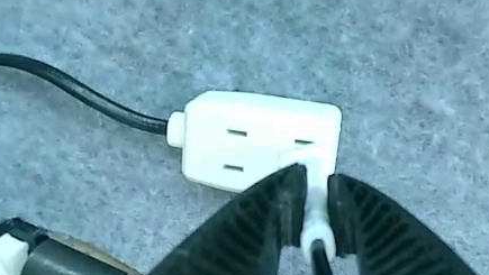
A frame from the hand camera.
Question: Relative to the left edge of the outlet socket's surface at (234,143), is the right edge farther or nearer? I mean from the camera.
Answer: Nearer

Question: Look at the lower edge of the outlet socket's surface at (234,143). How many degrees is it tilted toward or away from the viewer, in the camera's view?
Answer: 17 degrees away from the viewer

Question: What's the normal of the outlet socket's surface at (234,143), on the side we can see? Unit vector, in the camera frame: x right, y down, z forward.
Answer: [-0.35, 0.26, -0.90]

